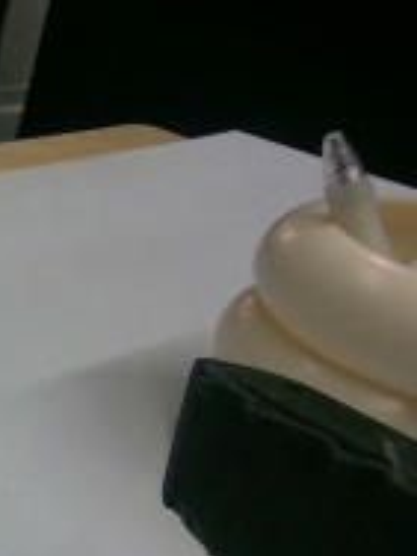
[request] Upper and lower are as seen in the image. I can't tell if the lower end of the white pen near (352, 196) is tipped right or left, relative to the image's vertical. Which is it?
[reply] right
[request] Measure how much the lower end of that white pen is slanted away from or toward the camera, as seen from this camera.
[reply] 7° away
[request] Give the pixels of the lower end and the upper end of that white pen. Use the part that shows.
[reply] (377, 259) and (326, 134)
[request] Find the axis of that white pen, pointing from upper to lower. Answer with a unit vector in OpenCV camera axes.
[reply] x=0.35, y=0.92, z=0.16
